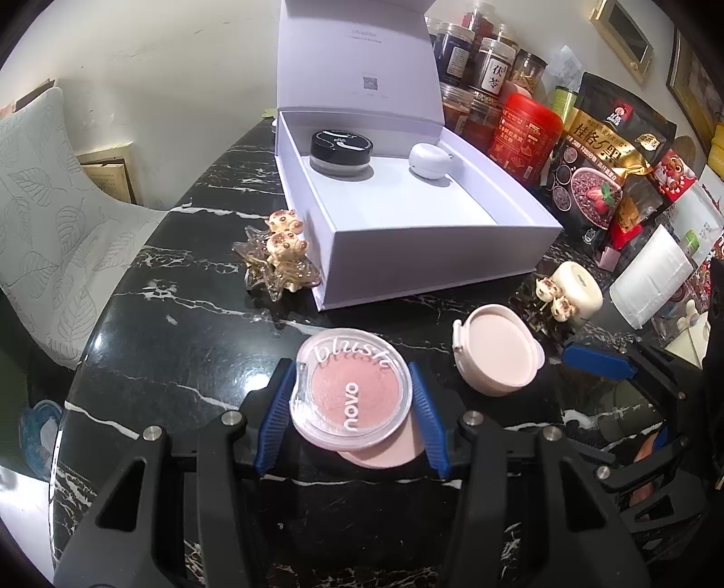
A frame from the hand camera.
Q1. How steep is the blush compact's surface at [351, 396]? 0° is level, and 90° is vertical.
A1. 4°.

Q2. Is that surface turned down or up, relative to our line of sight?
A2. Up.

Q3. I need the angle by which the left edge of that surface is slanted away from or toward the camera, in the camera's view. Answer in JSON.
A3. {"direction": "toward", "degrees": 8}

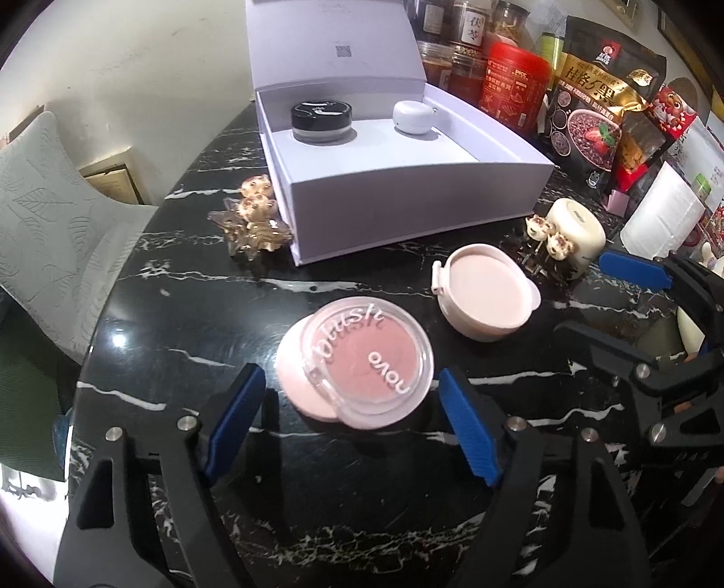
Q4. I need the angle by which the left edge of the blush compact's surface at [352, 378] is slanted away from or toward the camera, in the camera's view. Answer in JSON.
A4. {"direction": "toward", "degrees": 5}

